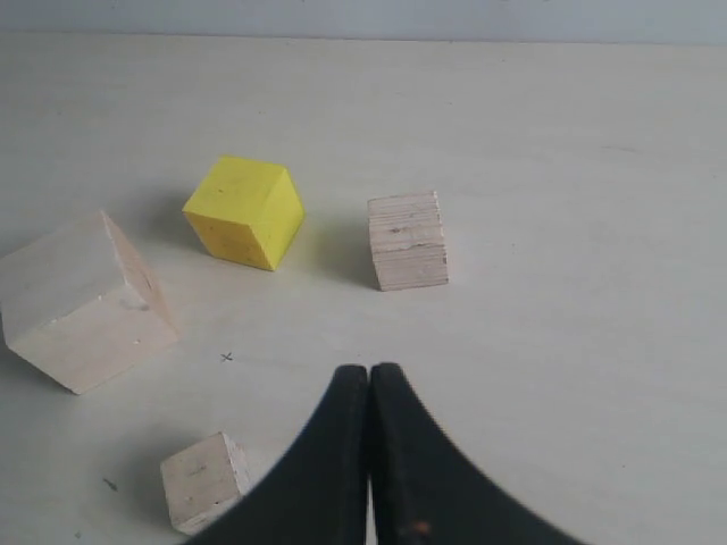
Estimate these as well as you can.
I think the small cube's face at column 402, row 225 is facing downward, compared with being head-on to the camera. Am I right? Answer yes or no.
no
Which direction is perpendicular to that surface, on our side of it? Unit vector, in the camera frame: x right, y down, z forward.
x=-0.18, y=-0.54, z=-0.82
